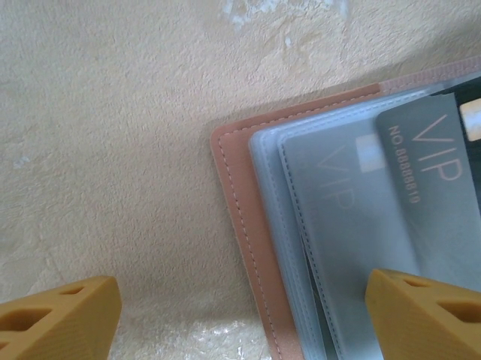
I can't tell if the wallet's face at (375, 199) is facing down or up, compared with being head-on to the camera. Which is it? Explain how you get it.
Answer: Normal (right, down, forward): x=0.03, y=0.07, z=-1.00
Result: Down
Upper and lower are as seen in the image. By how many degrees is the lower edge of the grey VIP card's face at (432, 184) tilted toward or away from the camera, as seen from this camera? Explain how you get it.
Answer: Normal (right, down, forward): x=0.00, y=0.08, z=-1.00
Result: Away from the camera by 7°
